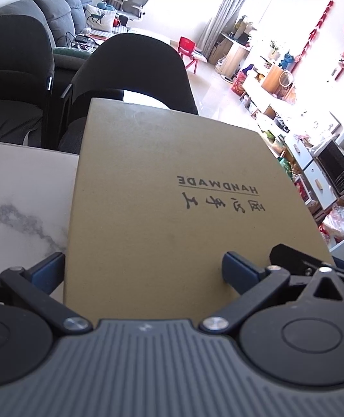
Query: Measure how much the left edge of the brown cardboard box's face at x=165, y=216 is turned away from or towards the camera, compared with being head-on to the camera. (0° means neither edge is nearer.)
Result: 21° towards
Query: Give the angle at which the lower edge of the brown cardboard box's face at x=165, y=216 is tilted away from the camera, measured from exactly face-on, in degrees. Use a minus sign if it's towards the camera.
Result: -37
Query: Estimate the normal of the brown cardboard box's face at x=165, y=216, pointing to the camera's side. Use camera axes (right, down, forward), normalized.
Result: (0.31, -0.60, -0.74)
